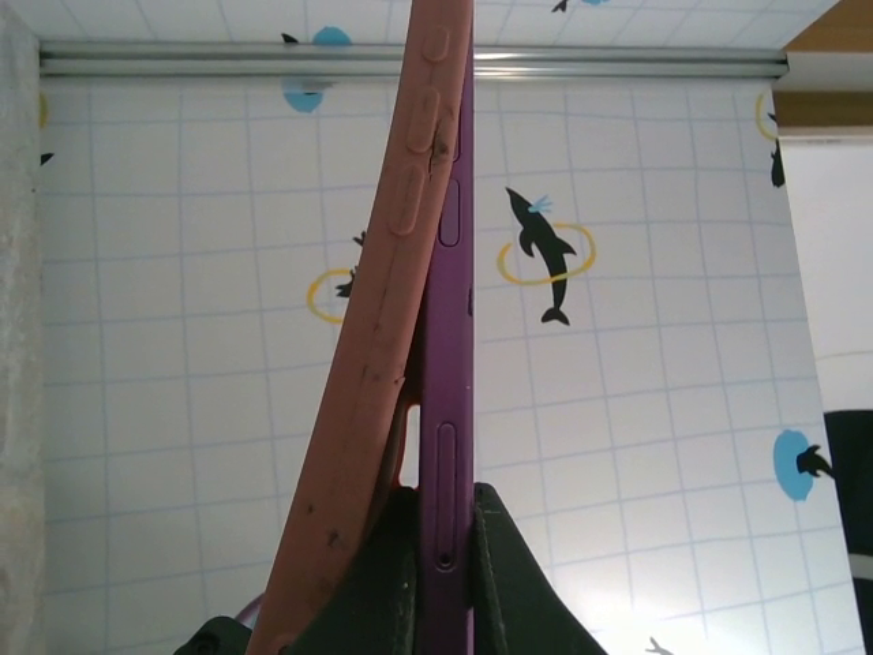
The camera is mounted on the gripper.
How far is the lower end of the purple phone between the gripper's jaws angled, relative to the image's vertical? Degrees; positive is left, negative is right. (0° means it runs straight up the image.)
3
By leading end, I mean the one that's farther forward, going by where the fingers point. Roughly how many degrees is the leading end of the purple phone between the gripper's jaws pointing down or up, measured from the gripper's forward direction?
53° up
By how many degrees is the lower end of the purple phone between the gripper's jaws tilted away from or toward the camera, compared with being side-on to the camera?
11° toward
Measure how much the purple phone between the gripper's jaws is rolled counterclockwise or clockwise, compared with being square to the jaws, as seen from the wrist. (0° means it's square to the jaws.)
5° clockwise
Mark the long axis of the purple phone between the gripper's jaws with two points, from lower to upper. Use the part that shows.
(433, 654) and (465, 42)
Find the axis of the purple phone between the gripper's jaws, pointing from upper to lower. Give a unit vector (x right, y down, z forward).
(-0.06, 0.98, -0.18)
